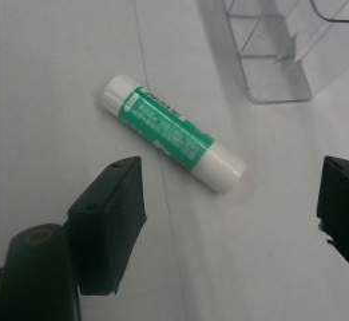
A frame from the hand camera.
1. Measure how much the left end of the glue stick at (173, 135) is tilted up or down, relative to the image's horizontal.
36° up
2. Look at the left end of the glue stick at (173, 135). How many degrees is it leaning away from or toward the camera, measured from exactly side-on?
8° away from the camera
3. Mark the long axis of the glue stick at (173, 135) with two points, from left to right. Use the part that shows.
(106, 86) and (236, 181)
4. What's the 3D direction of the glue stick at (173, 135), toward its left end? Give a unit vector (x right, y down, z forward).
[-0.80, -0.59, 0.07]
